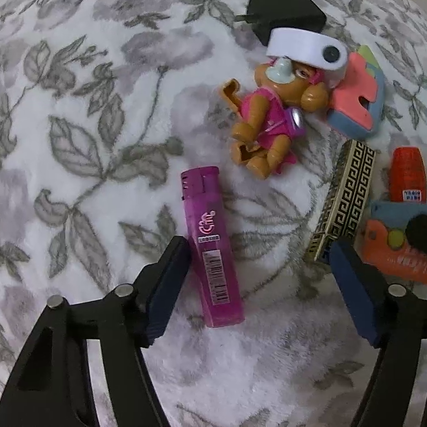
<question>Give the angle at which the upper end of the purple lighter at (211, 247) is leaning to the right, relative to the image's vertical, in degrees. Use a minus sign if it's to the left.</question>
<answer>-10</answer>
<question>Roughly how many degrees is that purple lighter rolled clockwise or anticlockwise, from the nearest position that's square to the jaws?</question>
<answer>anticlockwise by 13°</answer>
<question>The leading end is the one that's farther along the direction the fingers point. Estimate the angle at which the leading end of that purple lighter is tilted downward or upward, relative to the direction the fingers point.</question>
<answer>up by 61°</answer>
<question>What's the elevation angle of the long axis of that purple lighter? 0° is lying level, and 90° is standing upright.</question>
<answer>1°</answer>
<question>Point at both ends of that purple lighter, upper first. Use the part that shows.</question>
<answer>(198, 167) and (227, 326)</answer>
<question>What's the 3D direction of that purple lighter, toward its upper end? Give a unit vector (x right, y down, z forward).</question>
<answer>(-0.16, -0.98, 0.12)</answer>
